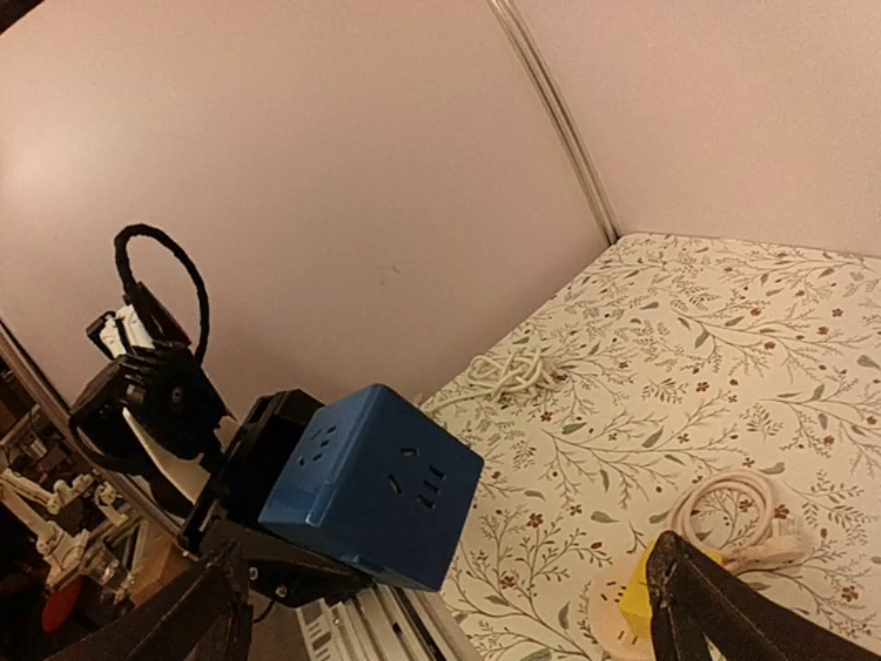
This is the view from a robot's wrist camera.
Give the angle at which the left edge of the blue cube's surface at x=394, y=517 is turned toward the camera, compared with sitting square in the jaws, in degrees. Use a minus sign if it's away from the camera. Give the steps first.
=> Normal (right, down, forward): (0.63, -0.30, -0.72)
Line between the fingertips: (1.00, -0.02, -0.01)
Result: 40
